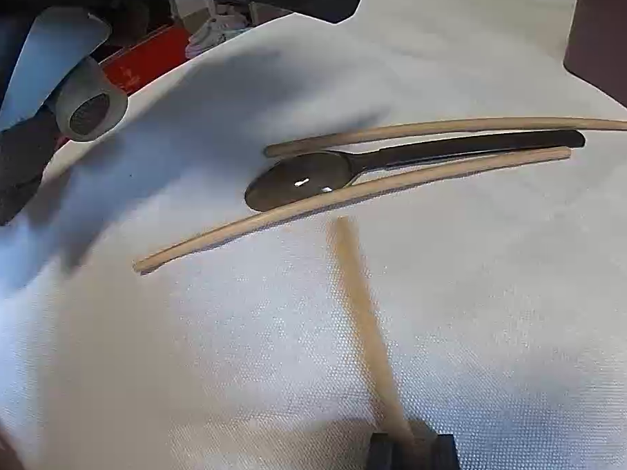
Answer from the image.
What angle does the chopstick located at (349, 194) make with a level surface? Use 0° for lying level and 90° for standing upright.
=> 1 degree
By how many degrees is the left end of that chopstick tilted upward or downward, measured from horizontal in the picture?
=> down by 15 degrees
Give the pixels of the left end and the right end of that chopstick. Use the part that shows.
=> (133, 269) and (572, 149)
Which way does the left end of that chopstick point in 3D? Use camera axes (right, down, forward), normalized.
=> [-0.96, 0.28, -0.01]
